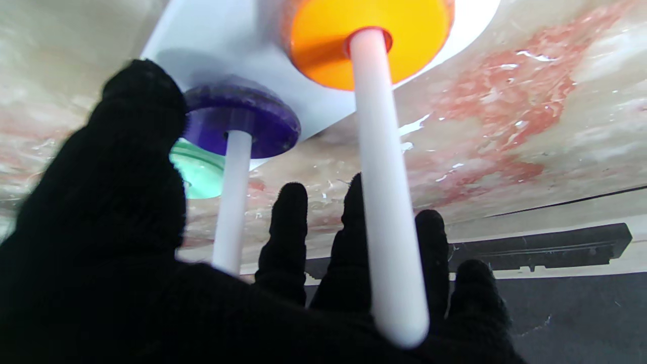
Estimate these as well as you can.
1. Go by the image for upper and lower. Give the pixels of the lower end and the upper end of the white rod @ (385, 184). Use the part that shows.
(407, 347) and (365, 29)
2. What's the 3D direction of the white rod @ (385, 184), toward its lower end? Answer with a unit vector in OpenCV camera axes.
x=0.07, y=0.96, z=-0.27
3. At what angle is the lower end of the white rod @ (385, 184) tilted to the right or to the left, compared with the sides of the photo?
8° to the right
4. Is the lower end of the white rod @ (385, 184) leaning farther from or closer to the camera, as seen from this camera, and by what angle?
18° closer to the camera
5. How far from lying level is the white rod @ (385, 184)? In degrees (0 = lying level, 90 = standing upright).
84°
